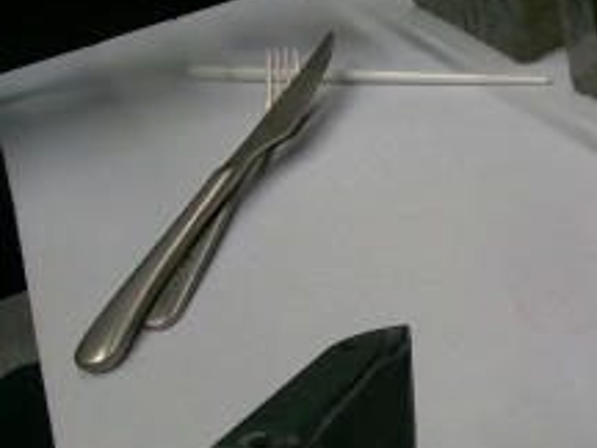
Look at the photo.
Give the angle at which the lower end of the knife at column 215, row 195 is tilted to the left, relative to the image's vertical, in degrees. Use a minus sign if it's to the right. 40
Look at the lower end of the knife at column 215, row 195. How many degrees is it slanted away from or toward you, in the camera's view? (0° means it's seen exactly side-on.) 34 deg toward
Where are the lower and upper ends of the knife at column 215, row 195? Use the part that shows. column 75, row 365 and column 341, row 43
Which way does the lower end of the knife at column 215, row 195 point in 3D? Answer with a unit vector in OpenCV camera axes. (-0.45, 0.71, -0.54)
